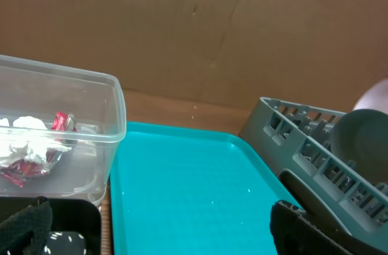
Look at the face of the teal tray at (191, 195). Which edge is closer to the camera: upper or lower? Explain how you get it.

Normal (right, down, forward): x=0.33, y=-0.83, z=-0.45
Result: lower

